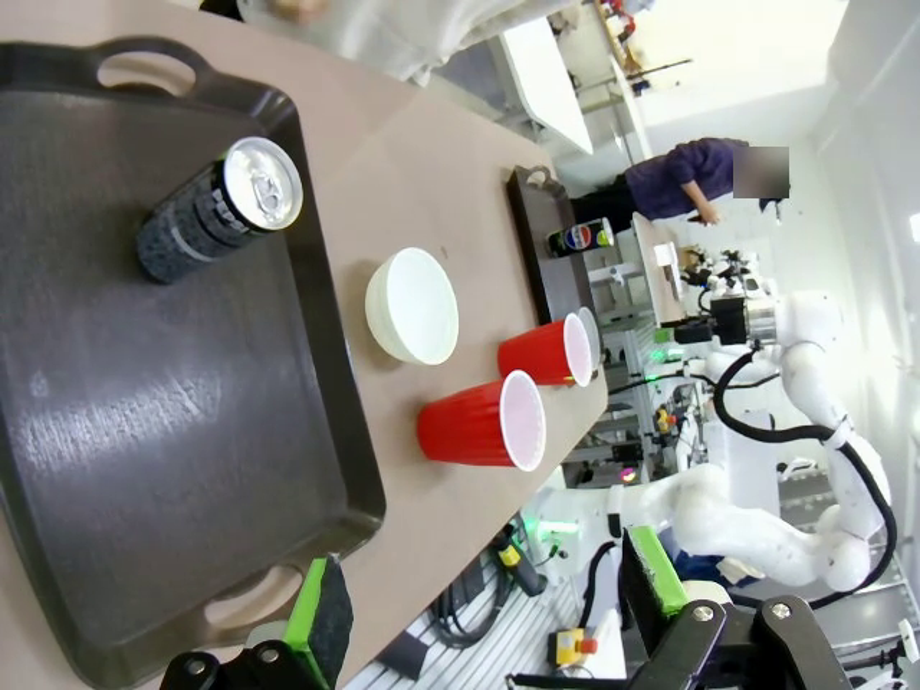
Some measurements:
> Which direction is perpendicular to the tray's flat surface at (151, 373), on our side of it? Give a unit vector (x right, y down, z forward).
[0.85, -0.17, -0.50]
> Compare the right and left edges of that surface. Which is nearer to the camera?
left
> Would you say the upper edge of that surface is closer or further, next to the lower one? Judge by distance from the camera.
further
